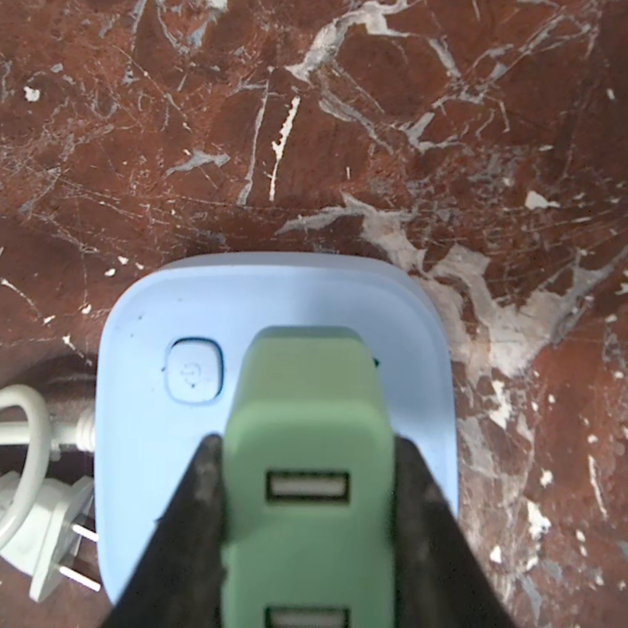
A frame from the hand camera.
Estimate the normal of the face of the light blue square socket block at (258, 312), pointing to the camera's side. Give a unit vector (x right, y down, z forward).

x=-0.15, y=0.22, z=-0.96

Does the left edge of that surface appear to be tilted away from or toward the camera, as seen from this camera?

away

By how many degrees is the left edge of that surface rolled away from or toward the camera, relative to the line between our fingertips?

away by 11°

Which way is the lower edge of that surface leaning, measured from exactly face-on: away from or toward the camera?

away

